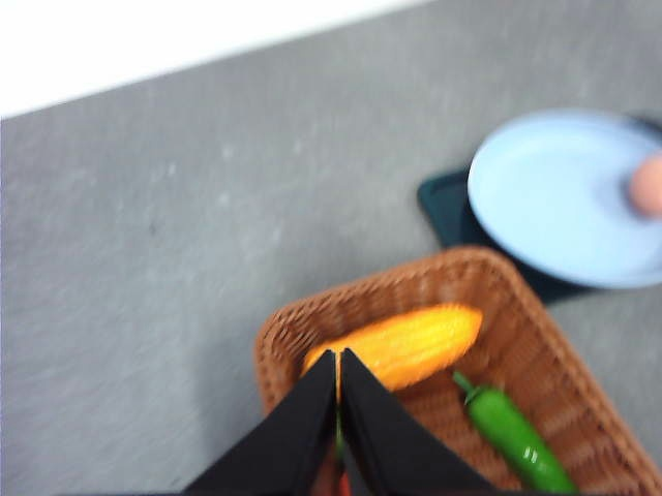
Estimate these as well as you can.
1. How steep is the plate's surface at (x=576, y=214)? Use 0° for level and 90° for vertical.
1 degree
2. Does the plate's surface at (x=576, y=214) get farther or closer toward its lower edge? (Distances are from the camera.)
closer
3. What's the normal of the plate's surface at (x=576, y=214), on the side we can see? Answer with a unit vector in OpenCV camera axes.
(-0.10, -0.59, -0.80)
